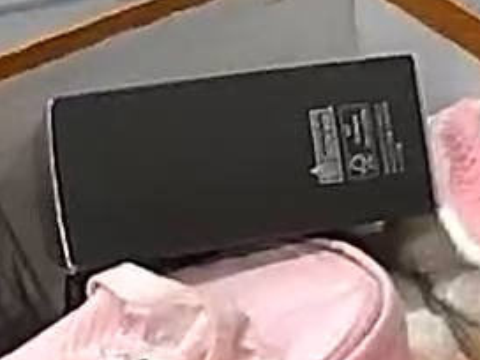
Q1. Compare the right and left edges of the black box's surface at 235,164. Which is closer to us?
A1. the left edge

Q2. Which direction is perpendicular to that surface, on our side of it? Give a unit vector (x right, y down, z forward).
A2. [0.21, -0.01, -0.98]

